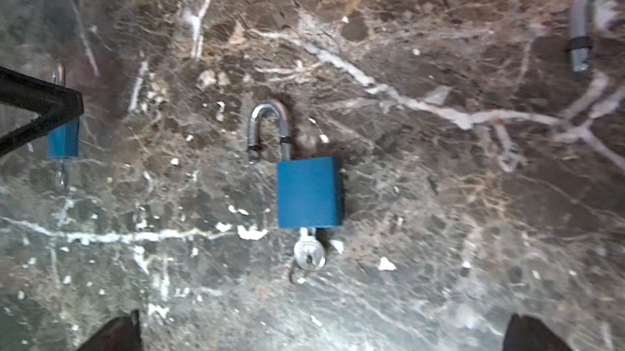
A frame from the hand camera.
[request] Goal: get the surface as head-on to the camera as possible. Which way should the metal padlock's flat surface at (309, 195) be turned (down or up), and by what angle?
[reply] Turn it up by 2°
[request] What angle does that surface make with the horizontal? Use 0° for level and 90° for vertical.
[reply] 1°
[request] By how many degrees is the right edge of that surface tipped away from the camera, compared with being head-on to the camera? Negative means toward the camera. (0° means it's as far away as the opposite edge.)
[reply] -29
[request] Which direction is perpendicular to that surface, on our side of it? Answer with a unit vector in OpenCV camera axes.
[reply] x=-0.48, y=-0.01, z=-0.88
